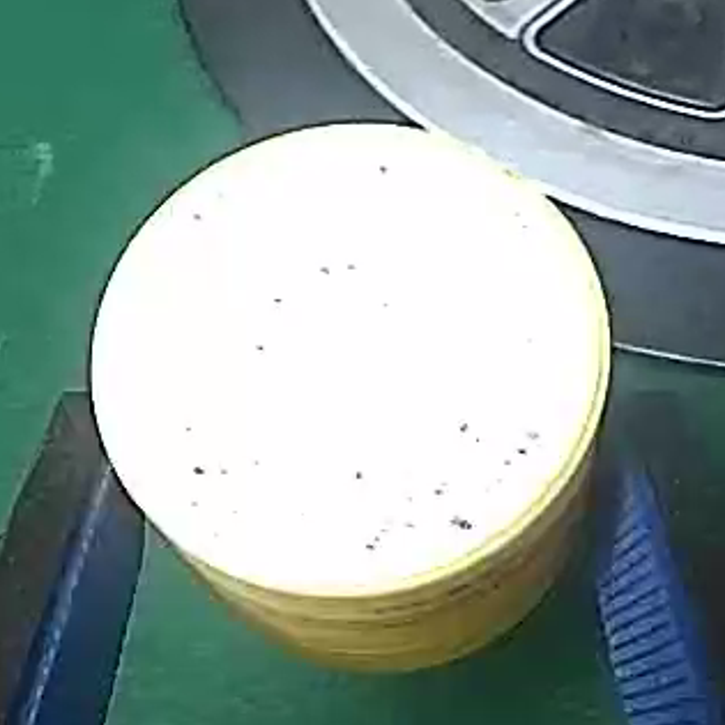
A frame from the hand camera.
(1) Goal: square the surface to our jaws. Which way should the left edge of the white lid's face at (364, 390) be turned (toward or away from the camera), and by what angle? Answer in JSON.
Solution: {"turn": "toward", "degrees": 8}
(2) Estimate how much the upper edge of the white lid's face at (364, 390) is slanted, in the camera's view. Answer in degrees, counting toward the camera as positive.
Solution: -23
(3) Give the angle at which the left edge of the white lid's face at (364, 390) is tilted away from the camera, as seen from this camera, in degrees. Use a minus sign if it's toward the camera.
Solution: 8
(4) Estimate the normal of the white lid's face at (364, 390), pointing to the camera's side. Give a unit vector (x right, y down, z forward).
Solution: (-0.13, -0.40, -0.91)
